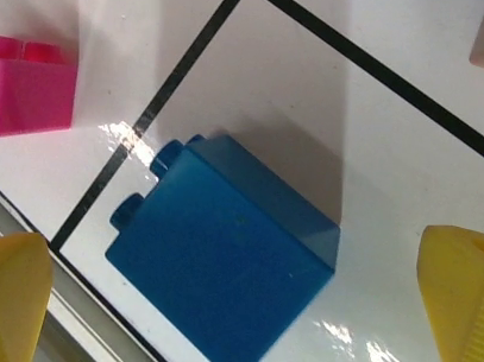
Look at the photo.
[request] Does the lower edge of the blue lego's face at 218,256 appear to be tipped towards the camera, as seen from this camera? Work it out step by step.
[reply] Normal (right, down, forward): [-0.22, 0.15, -0.96]
Result: No
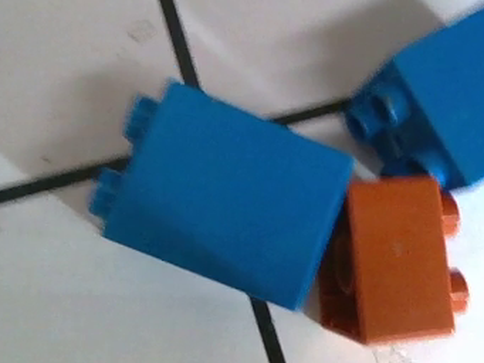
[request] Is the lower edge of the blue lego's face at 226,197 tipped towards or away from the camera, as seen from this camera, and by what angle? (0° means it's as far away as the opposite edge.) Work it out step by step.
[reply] Normal (right, down, forward): [0.09, -0.13, -0.99]
Result: 6° towards
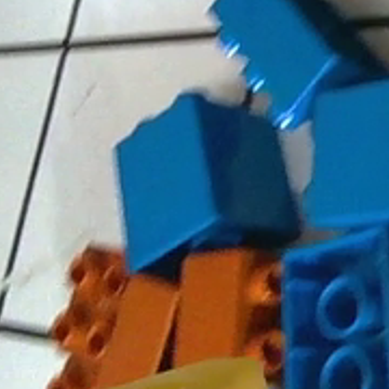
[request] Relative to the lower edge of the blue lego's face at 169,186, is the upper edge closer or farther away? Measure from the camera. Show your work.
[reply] Normal (right, down, forward): [-0.75, -0.18, -0.63]
Result: Farther away
